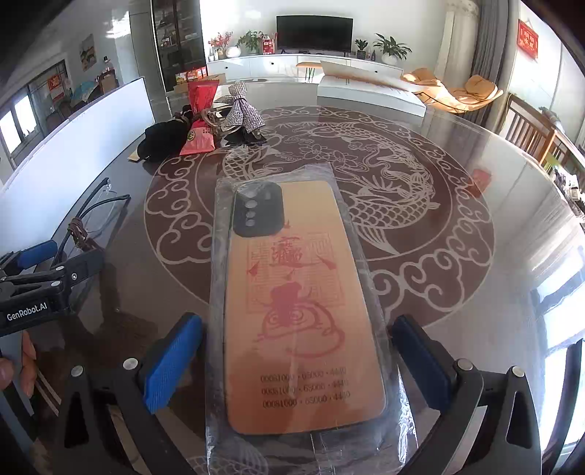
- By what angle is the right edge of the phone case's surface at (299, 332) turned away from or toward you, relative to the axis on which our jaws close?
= Toward me by 1 degree
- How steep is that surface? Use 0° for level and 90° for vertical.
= 1 degree
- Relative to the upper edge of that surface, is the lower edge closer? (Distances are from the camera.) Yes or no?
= Yes
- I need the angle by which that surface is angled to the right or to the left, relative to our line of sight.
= 0 degrees
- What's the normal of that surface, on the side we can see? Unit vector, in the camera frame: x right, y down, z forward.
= [-0.03, -0.61, -0.80]
